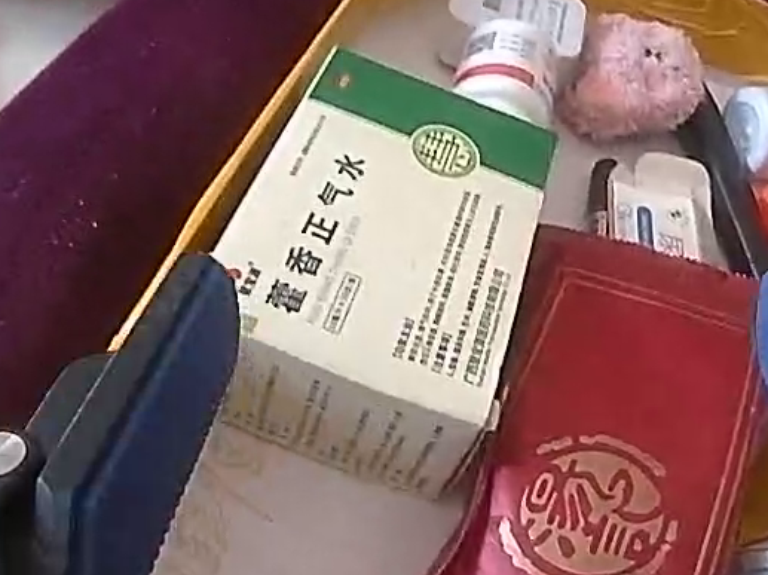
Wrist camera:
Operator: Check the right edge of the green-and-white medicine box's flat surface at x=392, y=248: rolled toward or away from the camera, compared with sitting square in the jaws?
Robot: away
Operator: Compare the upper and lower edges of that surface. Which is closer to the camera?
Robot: lower
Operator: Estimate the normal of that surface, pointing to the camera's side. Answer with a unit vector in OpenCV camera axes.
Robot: x=0.23, y=-0.56, z=-0.80
